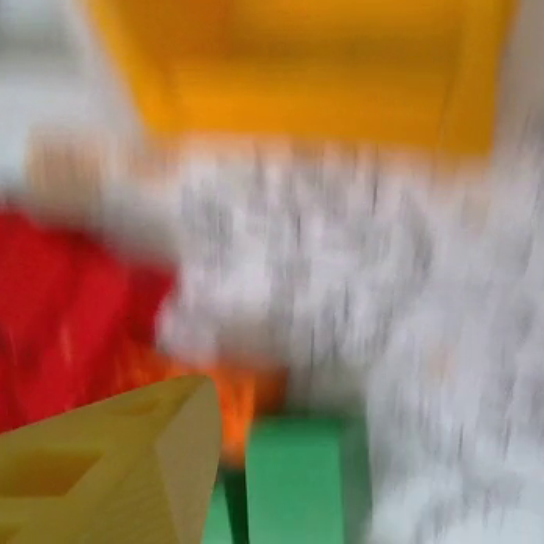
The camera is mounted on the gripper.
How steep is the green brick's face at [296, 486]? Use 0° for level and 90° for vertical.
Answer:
3°
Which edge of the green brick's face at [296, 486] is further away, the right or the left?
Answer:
the left edge
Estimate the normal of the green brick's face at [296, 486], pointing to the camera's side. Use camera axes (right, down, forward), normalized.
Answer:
x=-0.35, y=0.05, z=-0.94
